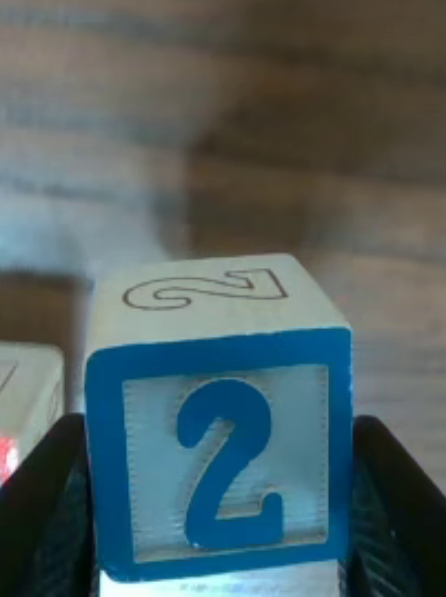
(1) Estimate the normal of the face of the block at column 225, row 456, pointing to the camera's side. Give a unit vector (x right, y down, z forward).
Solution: [0.15, 0.29, -0.94]
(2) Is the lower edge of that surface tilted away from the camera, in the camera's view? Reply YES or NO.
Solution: YES
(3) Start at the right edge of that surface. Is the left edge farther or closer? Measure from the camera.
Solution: Closer.
